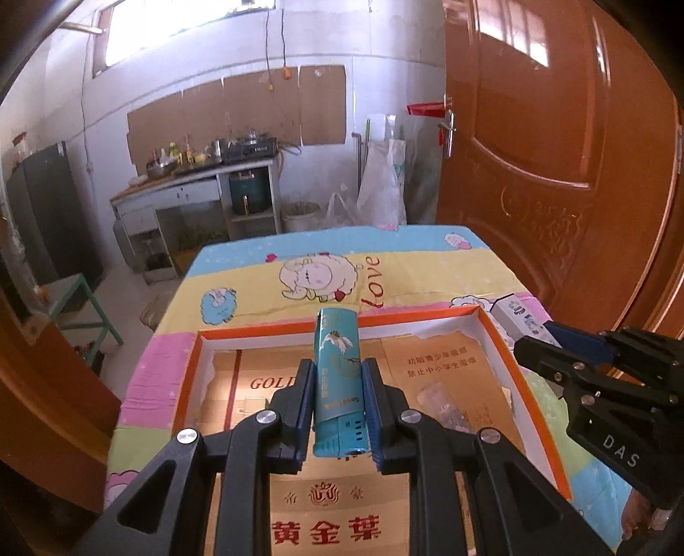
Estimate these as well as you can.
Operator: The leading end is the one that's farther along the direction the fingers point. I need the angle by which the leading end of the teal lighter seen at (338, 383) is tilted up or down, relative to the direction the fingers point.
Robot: Up by 30 degrees
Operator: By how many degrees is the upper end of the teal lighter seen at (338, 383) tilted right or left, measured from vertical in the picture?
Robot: Left by 3 degrees
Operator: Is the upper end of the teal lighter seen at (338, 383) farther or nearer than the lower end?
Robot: Farther
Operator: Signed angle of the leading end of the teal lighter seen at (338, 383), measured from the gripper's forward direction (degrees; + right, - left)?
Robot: -2
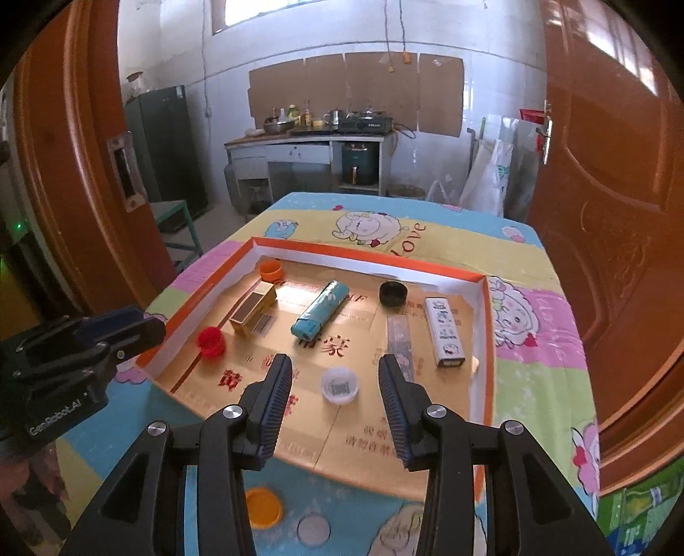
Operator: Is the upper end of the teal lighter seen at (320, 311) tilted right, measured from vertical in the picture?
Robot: Yes
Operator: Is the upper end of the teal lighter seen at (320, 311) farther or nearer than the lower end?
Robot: Farther
